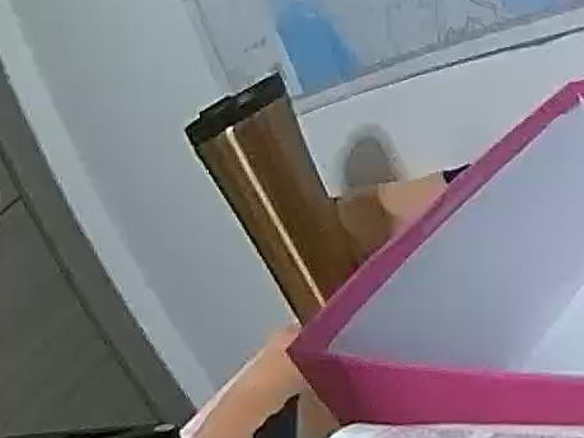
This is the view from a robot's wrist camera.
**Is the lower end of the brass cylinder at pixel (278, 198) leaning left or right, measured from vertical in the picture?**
right

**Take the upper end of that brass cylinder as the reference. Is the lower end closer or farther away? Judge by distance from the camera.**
farther away

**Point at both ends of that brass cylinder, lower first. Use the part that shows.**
(336, 299) and (226, 96)

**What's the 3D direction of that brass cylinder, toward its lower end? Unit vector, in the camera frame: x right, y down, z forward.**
[0.49, 0.82, 0.30]

